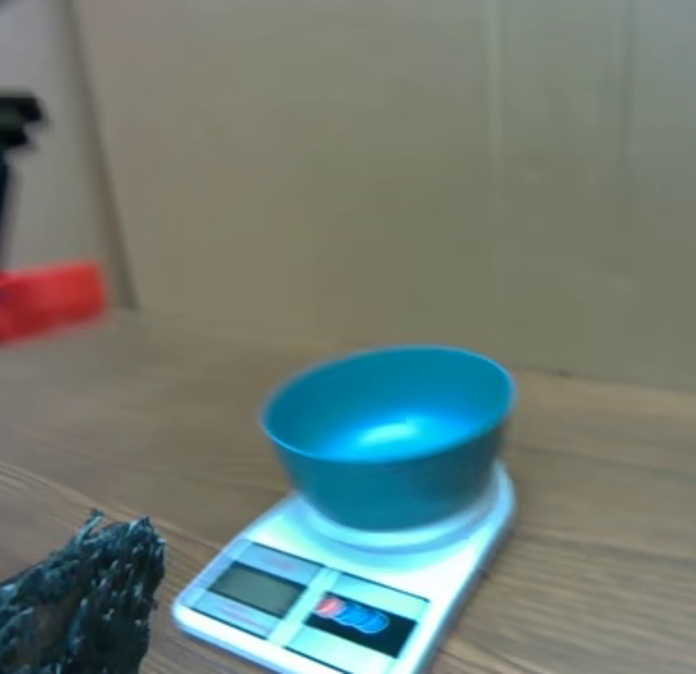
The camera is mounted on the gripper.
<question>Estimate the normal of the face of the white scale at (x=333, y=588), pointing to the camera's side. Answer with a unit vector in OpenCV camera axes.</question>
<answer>x=-0.18, y=-0.89, z=-0.41</answer>
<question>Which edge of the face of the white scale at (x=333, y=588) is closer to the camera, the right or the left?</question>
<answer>Right.</answer>
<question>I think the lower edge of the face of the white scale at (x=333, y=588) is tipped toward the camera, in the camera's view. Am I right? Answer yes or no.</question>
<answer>Yes.</answer>
